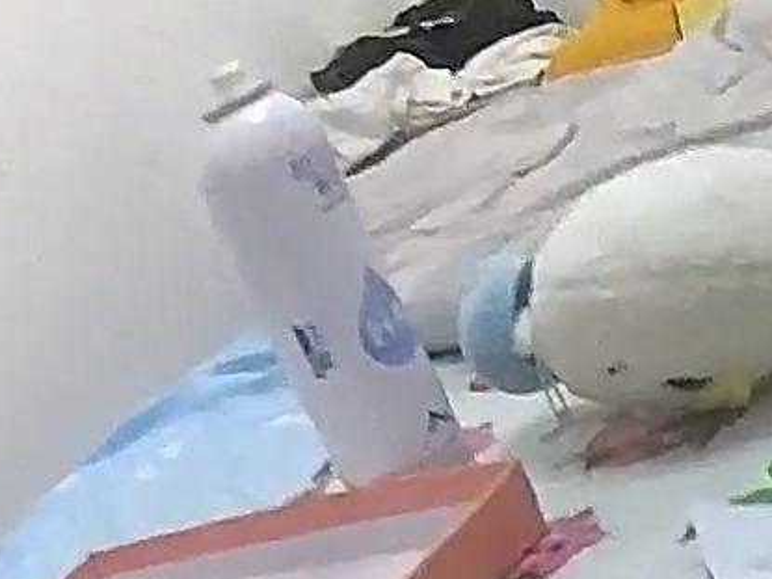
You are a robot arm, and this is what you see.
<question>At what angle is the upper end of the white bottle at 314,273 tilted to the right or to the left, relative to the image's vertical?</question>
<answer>To the left by 24°.</answer>
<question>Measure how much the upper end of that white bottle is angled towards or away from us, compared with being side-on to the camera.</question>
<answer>Towards us by 6°.</answer>
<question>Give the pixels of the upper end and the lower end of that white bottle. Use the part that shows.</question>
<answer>228,64 and 410,480</answer>
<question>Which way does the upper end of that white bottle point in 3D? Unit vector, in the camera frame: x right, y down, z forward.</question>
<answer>x=-0.43, y=-0.90, z=-0.13</answer>
